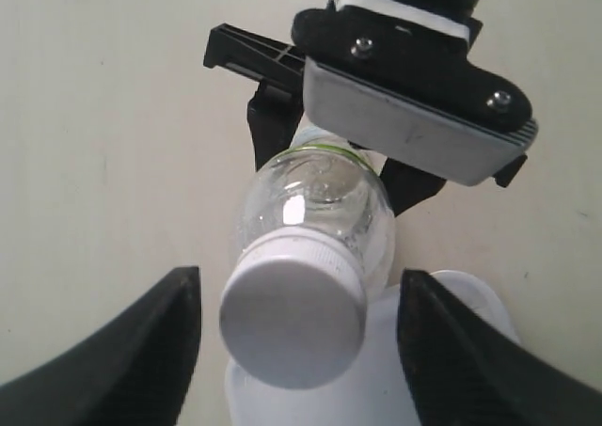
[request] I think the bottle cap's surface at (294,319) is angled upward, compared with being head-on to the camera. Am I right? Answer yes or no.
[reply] No
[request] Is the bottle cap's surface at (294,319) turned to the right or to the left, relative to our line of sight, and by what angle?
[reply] To the left by 9°
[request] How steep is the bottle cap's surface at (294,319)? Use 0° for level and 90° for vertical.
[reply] 32°
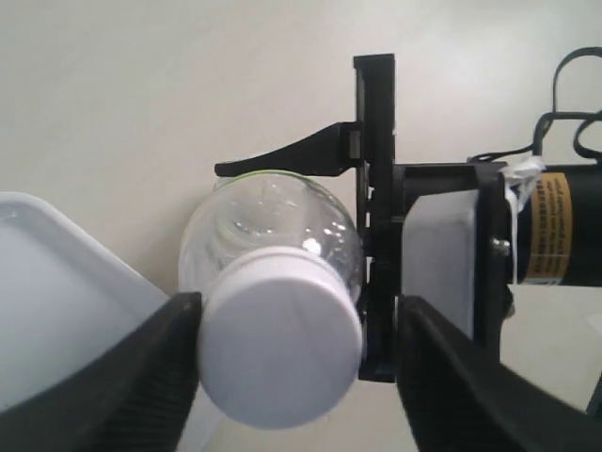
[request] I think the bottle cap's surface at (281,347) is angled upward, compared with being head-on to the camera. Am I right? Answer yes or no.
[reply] No
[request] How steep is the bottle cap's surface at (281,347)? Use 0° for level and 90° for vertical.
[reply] 25°
